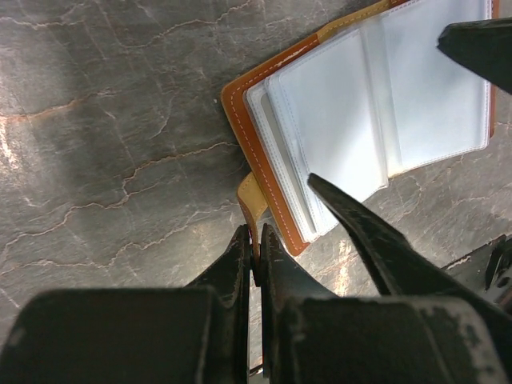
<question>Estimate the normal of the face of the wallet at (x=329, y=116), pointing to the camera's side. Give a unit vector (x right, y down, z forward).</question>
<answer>x=0.47, y=0.33, z=-0.82</answer>
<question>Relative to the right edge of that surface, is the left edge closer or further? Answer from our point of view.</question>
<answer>closer</answer>
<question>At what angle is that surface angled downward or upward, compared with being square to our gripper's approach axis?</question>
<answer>27 degrees up</answer>
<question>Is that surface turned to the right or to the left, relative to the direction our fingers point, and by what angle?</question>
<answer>31 degrees right</answer>
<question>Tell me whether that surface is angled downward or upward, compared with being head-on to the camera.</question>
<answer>down</answer>
